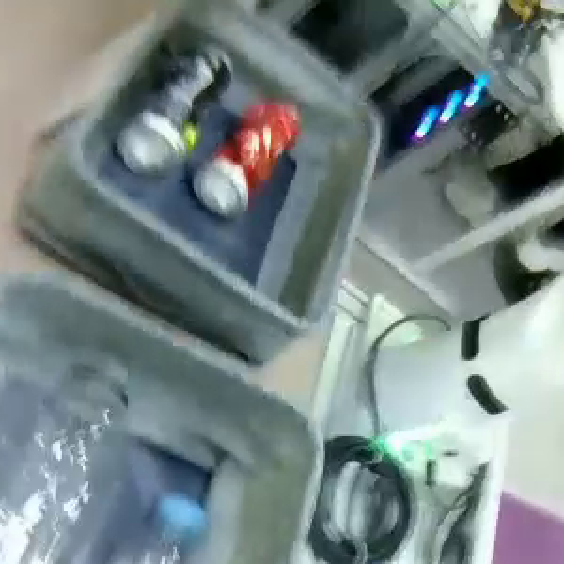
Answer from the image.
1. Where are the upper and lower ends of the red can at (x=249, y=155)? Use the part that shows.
(x=292, y=105) and (x=206, y=206)
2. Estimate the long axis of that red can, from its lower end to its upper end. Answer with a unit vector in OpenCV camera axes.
x=0.49, y=-0.72, z=0.50
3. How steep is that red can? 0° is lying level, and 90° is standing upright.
14°.
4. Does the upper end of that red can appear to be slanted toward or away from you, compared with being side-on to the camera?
Away from me.
